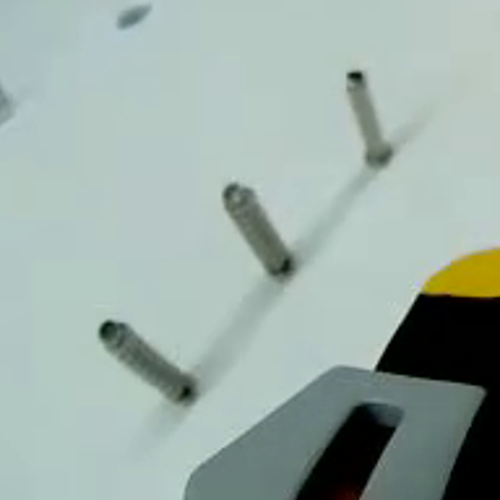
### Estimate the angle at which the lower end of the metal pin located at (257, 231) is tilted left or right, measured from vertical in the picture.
32 deg right

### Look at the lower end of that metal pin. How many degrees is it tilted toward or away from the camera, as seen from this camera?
47 deg away

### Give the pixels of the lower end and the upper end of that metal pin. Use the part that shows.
(287, 276) and (230, 184)

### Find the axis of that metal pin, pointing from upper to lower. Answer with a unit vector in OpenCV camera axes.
[0.38, 0.56, 0.74]

